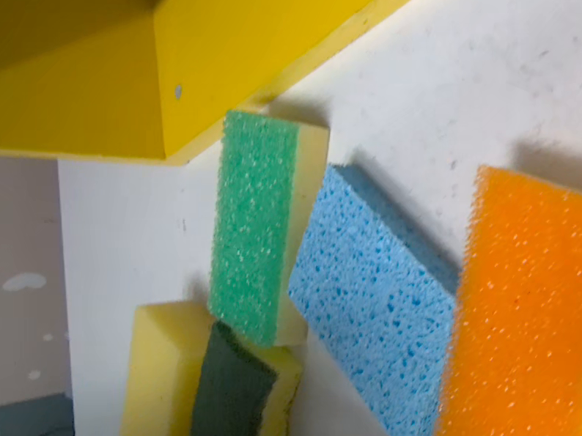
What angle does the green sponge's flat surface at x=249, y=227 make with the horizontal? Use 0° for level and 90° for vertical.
3 degrees.

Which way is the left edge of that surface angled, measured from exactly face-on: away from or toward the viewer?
Away from the viewer.

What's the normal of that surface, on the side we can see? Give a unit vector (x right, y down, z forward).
(-0.89, 0.02, -0.45)

